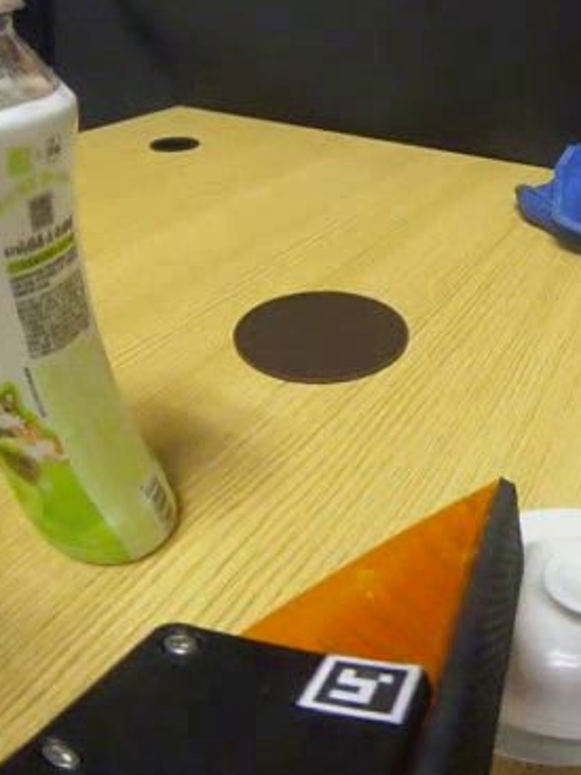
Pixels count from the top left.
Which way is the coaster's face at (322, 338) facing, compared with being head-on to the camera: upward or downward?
upward
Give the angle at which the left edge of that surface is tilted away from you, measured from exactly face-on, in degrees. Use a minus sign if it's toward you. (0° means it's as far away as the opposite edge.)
7
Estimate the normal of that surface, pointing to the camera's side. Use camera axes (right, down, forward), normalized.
(-0.10, -0.78, -0.62)
